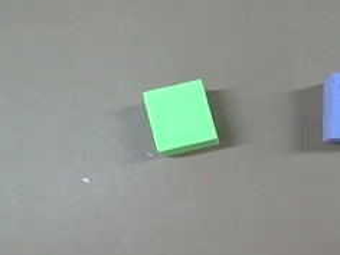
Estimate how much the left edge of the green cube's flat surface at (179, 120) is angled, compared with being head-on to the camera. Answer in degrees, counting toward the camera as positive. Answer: -3
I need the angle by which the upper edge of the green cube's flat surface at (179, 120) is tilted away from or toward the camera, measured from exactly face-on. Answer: away from the camera by 7°
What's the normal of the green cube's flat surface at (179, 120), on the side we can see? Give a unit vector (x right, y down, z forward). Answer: x=-0.08, y=-0.11, z=-0.99
